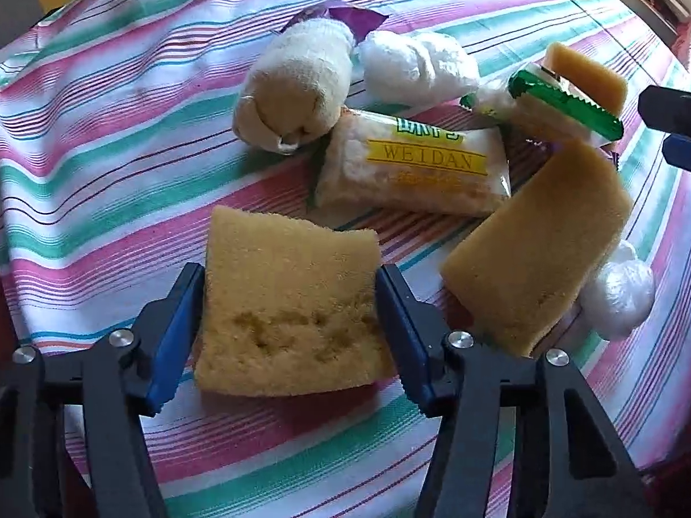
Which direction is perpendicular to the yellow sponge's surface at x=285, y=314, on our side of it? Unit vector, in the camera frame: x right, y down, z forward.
(0.26, -0.19, -0.95)

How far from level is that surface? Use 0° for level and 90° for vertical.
10 degrees

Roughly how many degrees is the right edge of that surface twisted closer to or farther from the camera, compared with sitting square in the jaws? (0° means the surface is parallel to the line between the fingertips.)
6 degrees farther from the camera

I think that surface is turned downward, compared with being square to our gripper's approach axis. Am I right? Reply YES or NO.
NO

